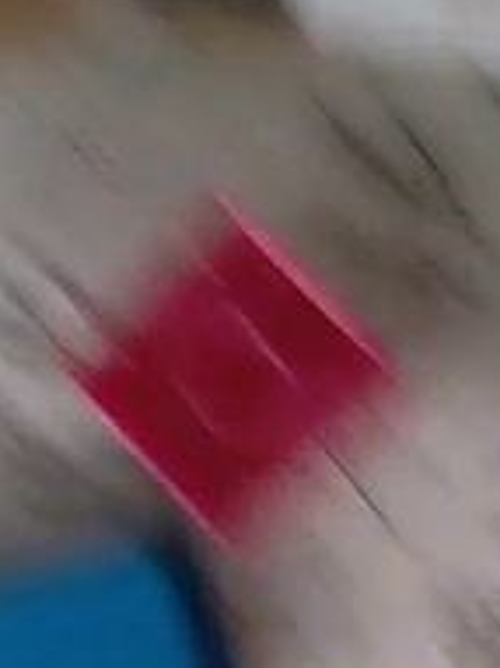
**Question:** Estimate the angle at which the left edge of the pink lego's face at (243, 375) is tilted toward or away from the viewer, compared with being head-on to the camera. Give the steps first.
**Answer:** Normal (right, down, forward): [-0.11, -0.06, -0.99]
Result: 6 degrees away

